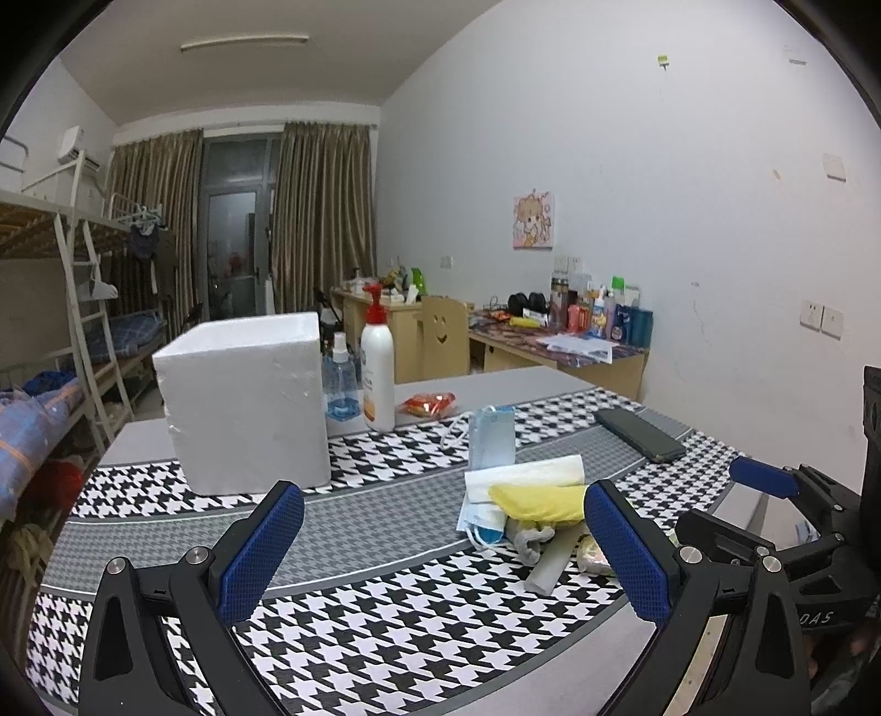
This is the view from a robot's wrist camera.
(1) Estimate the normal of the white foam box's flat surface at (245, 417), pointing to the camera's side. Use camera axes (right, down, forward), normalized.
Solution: [0.36, 0.27, -0.90]
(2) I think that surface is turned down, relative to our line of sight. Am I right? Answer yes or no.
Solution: yes
